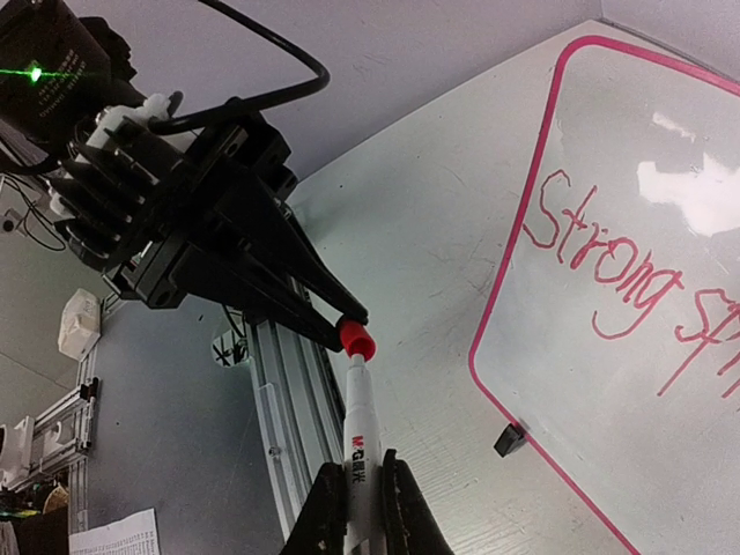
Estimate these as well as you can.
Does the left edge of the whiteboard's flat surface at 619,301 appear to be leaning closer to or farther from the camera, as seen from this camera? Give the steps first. Normal (right, down, forward): x=-0.85, y=0.20, z=-0.48
Result: farther
